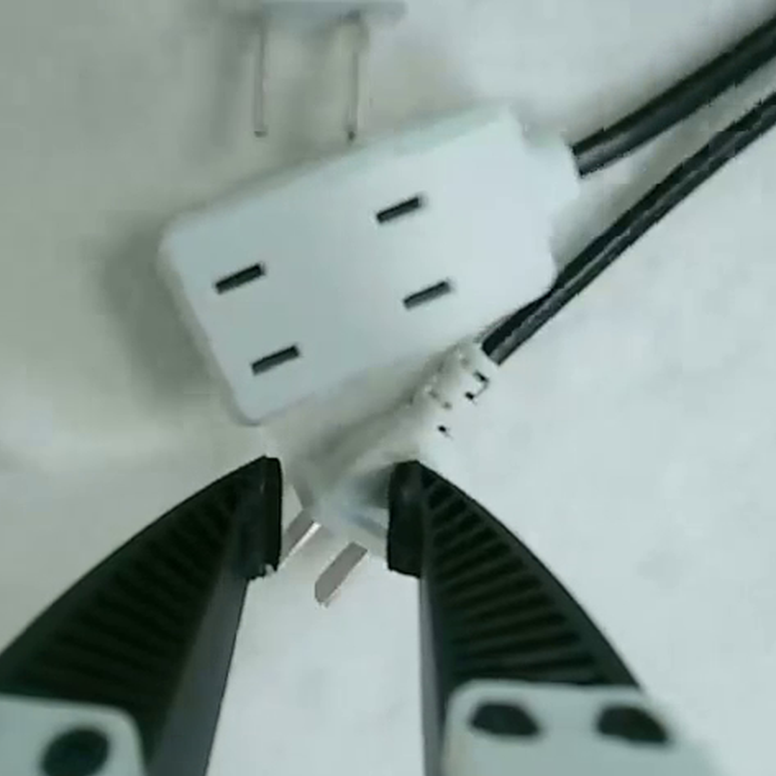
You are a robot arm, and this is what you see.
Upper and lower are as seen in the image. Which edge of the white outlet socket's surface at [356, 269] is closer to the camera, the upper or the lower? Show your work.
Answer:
Normal (right, down, forward): (0.11, 0.39, -0.91)
Result: The upper edge.
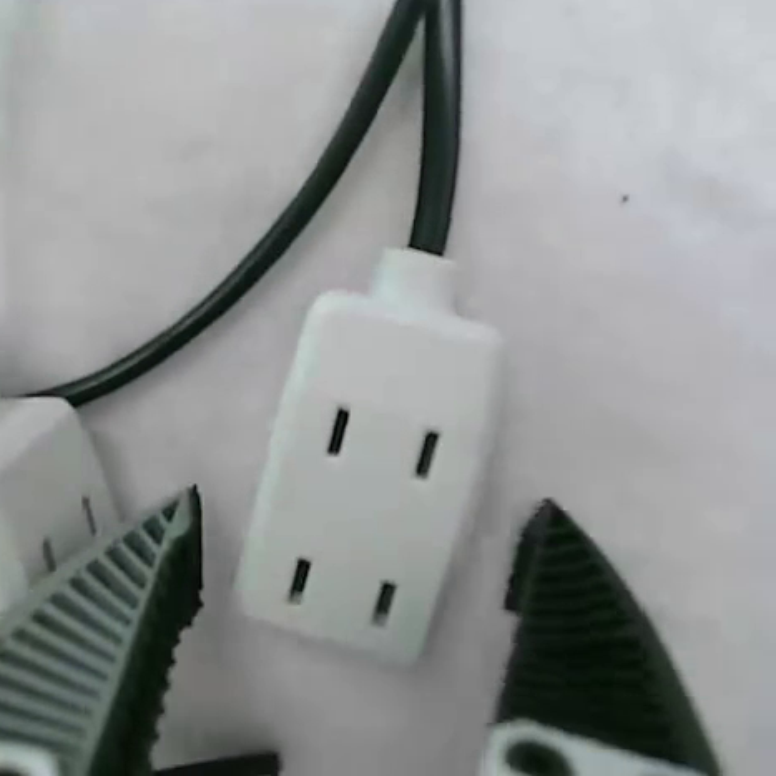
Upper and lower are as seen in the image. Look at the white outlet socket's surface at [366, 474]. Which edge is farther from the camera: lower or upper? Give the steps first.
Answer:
Normal (right, down, forward): (0.01, 0.23, -0.97)
Result: The lower edge.
